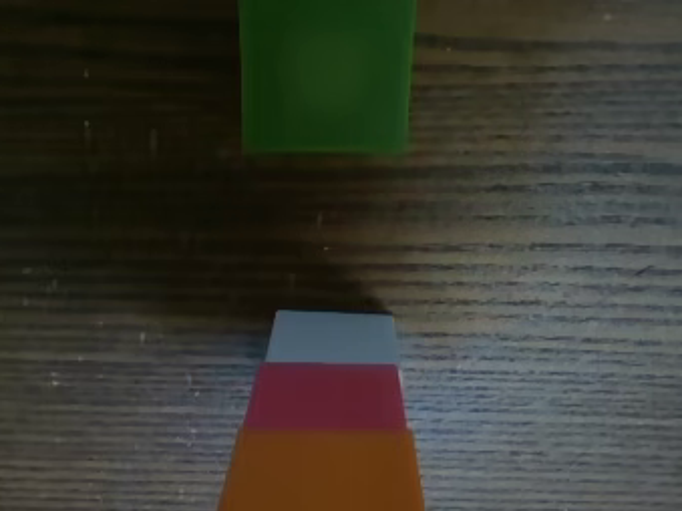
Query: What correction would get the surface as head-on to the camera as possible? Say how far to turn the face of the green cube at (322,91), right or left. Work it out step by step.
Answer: Normal (right, down, forward): [0.03, 0.25, -0.97]
Result: 0°
